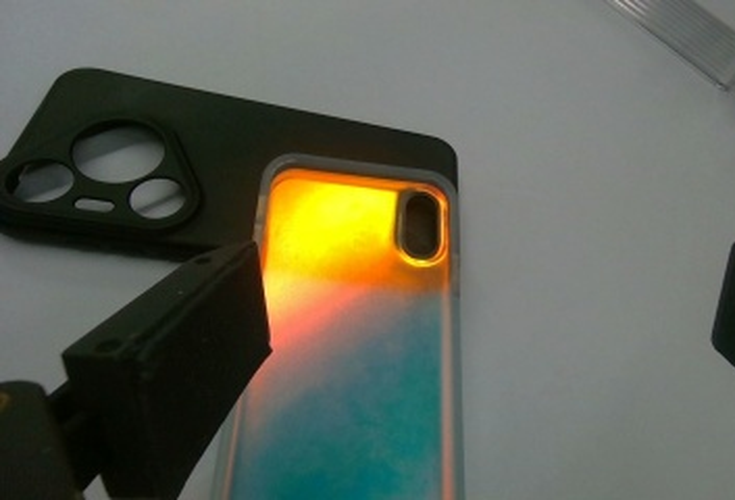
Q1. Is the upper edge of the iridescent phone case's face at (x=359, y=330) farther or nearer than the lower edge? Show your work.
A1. Normal (right, down, forward): (0.13, -0.38, -0.92)
Result: farther

